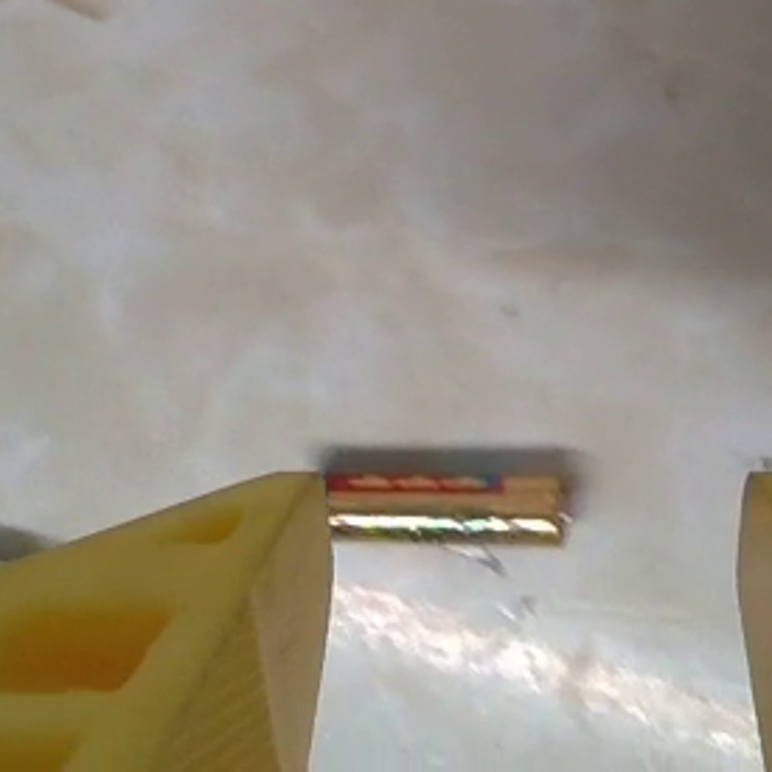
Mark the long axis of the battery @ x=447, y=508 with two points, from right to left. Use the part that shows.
x=568, y=511 and x=324, y=506
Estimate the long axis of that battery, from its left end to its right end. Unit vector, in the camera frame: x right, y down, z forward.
x=0.94, y=0.01, z=-0.35
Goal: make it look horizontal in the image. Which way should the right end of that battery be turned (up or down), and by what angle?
turn it 1 degree up
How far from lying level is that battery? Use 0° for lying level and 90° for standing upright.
0 degrees
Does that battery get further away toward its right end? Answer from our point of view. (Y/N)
N
